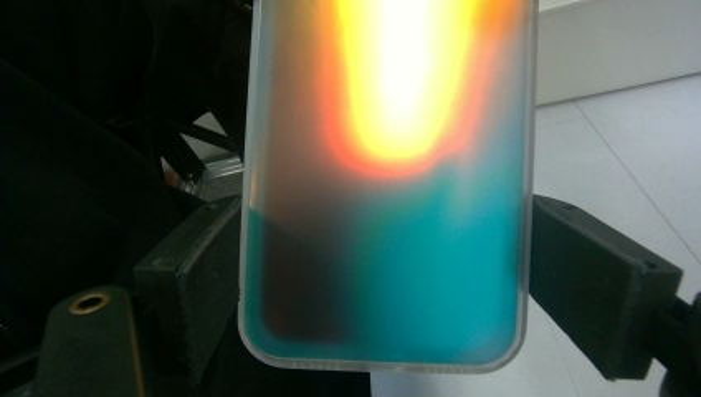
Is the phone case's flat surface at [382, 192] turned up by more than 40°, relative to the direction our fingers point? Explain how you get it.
Normal (right, down, forward): (-0.05, 0.02, -1.00)
Fingers: (-0.01, -0.31, 0.95)
Result: no
